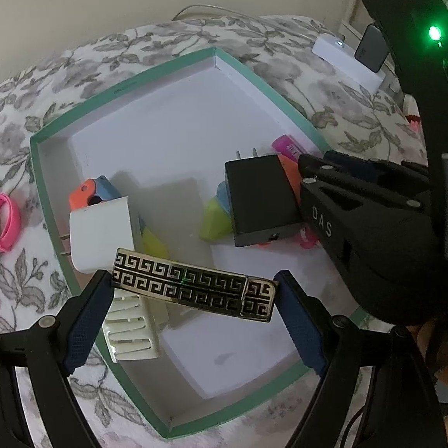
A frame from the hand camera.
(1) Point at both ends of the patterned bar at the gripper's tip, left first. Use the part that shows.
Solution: <112, 265> and <275, 303>
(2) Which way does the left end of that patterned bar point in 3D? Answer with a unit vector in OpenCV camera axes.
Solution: [-0.98, -0.19, 0.02]
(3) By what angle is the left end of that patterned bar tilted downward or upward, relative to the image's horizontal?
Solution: 13 deg up.
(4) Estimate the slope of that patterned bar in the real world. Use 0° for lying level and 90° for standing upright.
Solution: 2 deg.
